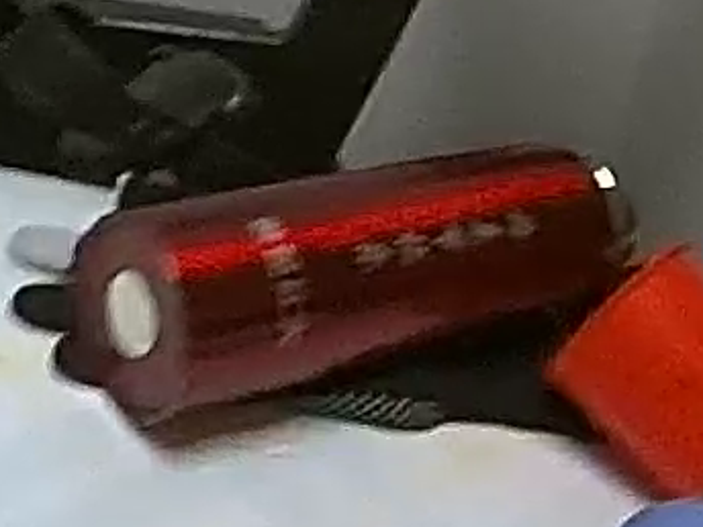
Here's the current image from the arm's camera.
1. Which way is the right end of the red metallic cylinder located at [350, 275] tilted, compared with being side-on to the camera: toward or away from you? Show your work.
Ends: right [631, 210]; left [67, 337]
Axis, left to right (right, down, forward): (0.83, -0.18, 0.54)
Result: away
